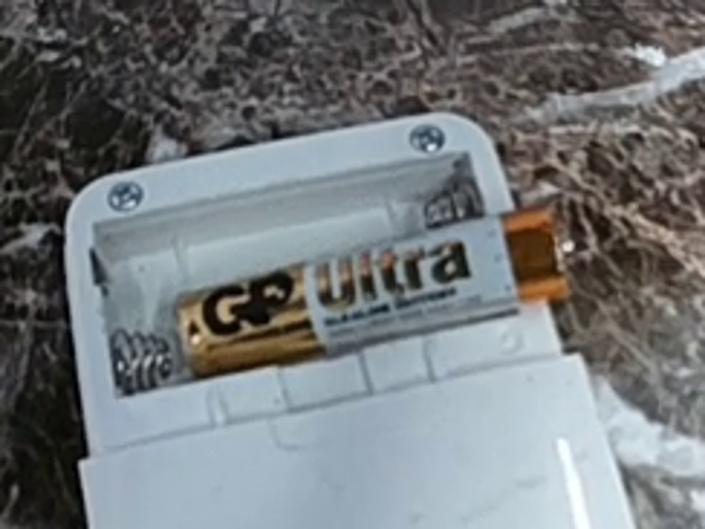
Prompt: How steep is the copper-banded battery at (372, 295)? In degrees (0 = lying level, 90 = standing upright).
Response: 2 degrees

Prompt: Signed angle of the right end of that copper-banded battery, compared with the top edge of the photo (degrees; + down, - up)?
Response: -14

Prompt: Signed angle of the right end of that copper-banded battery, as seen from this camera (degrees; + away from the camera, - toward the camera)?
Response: 6

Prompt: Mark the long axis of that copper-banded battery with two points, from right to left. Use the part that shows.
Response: (563, 248) and (181, 344)

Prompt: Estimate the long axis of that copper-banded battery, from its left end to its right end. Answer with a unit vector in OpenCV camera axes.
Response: (0.97, -0.24, 0.09)

